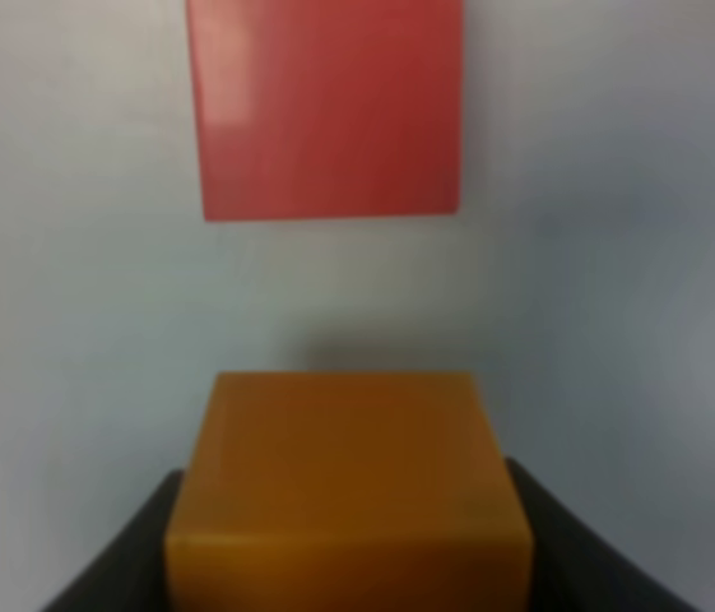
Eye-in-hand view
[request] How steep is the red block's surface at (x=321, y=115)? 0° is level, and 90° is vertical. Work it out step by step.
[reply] Normal (right, down, forward): [0.03, 0.27, -0.96]
Up: [0.05, 0.25, -0.97]
Result: 2 deg
